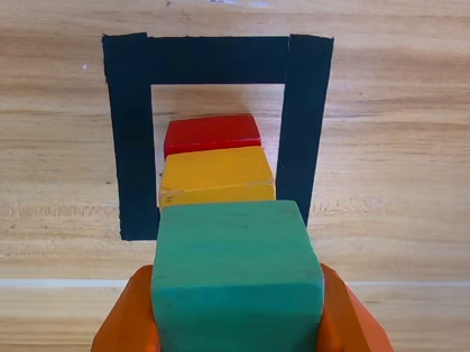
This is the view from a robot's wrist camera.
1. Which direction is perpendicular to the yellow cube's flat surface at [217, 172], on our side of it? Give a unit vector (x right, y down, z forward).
[-0.09, -0.90, -0.42]
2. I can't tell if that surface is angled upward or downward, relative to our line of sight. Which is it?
Up
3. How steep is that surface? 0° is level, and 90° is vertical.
86 degrees
